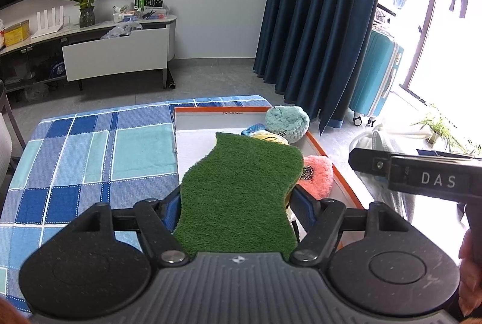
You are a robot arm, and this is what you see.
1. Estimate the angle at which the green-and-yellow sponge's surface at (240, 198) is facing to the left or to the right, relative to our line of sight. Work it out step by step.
Normal (right, down, forward): [0.04, -0.70, -0.72]
Result: to the right by 2 degrees
